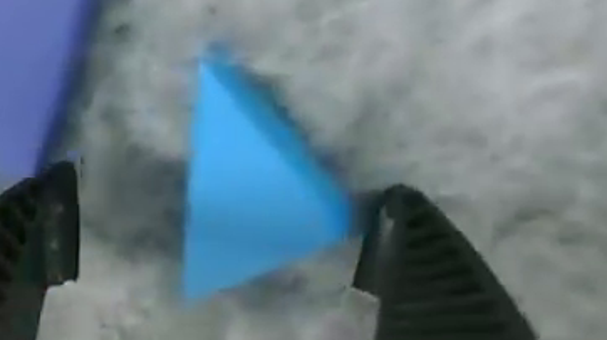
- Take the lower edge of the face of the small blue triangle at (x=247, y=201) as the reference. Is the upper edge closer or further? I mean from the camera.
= Closer
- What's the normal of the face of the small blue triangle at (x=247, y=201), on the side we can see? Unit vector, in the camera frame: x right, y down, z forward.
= (0.02, 0.54, -0.84)
